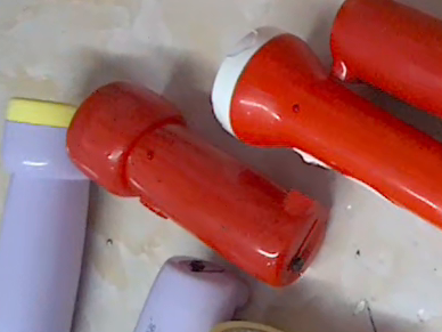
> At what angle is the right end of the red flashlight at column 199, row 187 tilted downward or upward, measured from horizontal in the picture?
33° down
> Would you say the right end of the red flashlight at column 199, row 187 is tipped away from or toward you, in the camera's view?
toward
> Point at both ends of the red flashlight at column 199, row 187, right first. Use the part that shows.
column 311, row 261 and column 78, row 107
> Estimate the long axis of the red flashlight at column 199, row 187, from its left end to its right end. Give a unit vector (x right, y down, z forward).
x=0.71, y=0.46, z=-0.53
